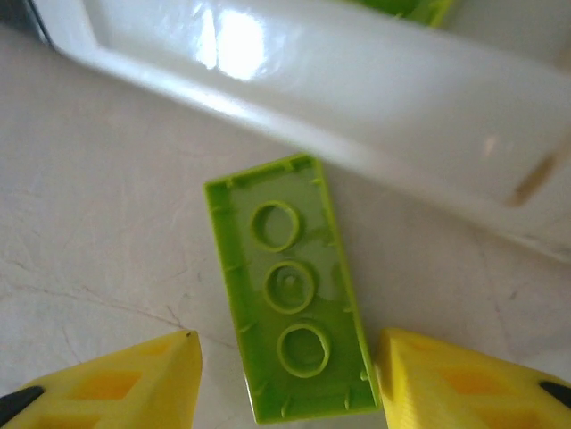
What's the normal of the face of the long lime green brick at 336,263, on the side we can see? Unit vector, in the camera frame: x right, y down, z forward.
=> (-0.29, -0.04, -0.95)
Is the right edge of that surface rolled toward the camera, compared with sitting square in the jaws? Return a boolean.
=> true
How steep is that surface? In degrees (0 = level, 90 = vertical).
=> 4°
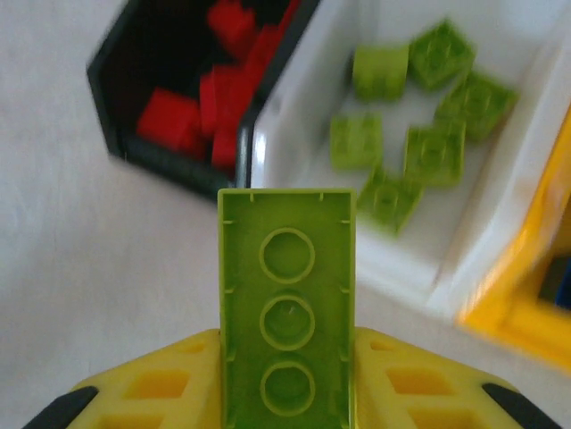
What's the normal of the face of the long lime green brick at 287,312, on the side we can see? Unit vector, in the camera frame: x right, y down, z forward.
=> (-0.02, -0.01, -1.00)
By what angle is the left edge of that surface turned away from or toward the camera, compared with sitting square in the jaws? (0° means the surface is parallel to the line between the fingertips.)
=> away by 1°
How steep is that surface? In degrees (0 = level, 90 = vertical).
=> 18°
